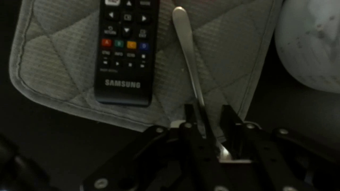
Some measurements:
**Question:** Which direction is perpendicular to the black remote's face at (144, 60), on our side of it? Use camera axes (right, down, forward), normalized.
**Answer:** x=0.03, y=0.06, z=-1.00

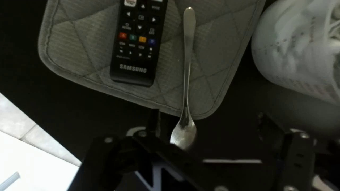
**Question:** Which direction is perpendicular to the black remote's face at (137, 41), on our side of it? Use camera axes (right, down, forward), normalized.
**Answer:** x=0.11, y=0.17, z=-0.98

